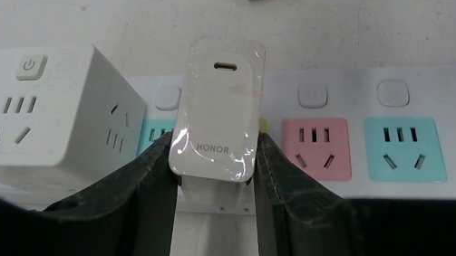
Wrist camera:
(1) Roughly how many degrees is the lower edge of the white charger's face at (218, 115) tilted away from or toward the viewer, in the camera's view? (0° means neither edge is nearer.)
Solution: Toward the viewer by 23 deg
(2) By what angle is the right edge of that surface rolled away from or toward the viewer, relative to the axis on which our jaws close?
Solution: Toward the viewer by 1 deg
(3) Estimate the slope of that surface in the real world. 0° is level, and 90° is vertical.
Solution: 10 deg
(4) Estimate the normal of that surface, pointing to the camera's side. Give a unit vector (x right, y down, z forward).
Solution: [-0.02, -0.36, -0.93]
